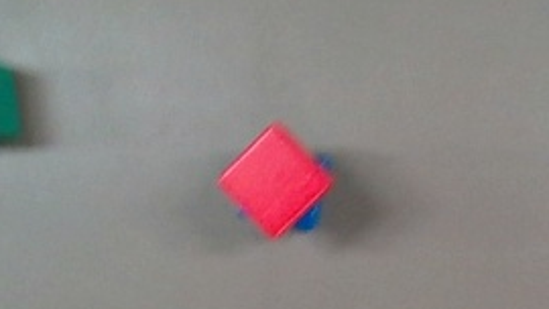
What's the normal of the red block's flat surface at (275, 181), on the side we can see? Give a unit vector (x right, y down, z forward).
x=-0.22, y=-0.14, z=-0.96

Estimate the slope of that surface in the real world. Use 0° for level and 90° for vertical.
7 degrees

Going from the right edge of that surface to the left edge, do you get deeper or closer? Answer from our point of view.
deeper

